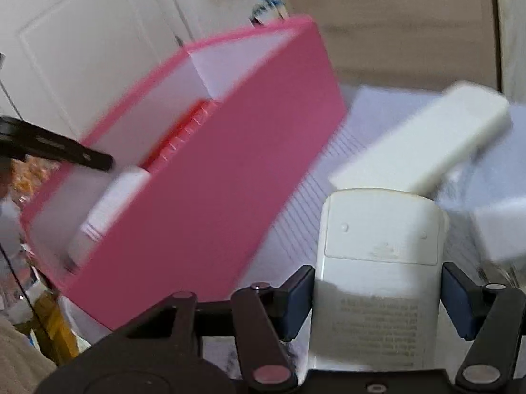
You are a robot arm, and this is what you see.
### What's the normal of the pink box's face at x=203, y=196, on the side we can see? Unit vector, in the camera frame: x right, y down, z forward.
[0.73, 0.13, -0.67]

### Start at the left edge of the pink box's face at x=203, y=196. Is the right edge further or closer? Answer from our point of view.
further

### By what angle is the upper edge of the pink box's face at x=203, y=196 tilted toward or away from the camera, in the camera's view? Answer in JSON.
{"direction": "toward", "degrees": 9}

